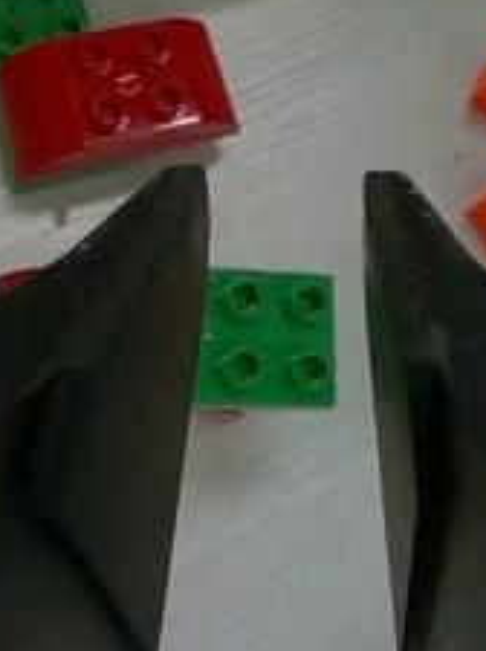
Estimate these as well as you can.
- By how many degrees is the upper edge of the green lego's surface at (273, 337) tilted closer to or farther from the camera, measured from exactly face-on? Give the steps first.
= Normal (right, down, forward): (0.28, -0.17, -0.94)
Result: 10 deg farther.
